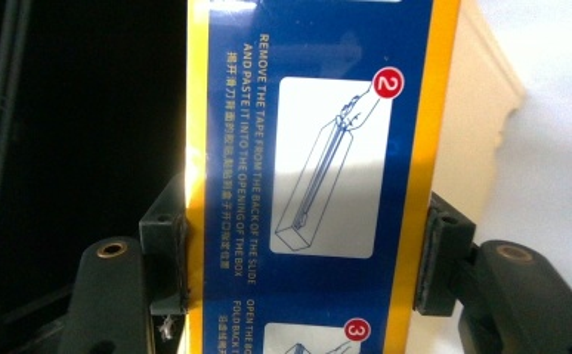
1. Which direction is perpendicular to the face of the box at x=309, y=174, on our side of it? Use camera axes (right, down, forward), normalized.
[0.04, 0.18, -0.98]
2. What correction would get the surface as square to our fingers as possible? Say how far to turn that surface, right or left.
Turn it 3 degrees right.
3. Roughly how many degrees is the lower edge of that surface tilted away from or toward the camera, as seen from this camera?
10 degrees away from the camera.
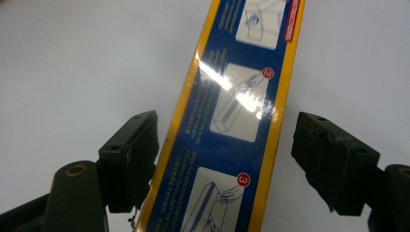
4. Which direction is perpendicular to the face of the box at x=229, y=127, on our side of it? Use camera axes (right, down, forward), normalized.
[-0.03, -0.25, -0.97]
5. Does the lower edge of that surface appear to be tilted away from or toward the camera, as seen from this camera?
Toward the camera.
